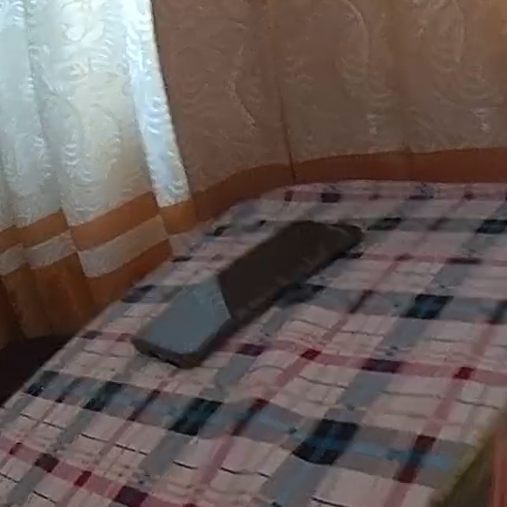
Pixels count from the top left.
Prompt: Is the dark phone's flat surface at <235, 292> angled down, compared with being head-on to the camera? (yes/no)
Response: No.

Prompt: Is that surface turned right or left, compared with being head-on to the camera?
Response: Left.

